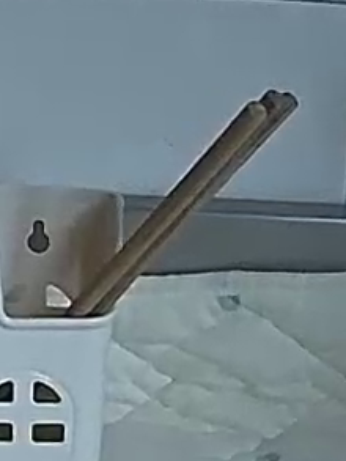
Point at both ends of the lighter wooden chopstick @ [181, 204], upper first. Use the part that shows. [284, 88] and [75, 319]
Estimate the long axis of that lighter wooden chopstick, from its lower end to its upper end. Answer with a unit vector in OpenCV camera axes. [0.58, -0.61, -0.55]
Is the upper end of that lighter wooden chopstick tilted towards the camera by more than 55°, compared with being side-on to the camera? No
